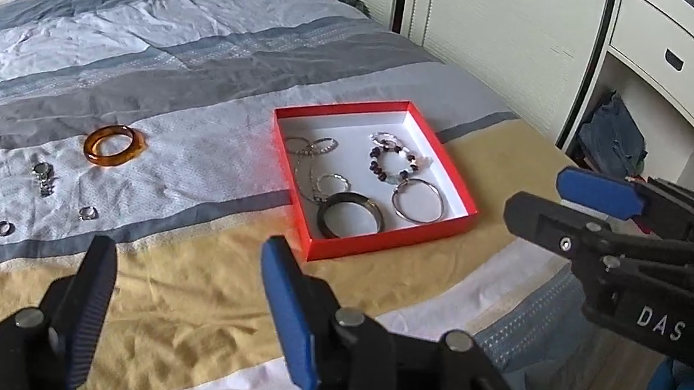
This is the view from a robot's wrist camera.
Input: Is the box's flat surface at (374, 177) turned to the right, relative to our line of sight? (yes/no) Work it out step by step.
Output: Normal (right, down, forward): (0.21, -0.65, -0.73)
Result: Yes
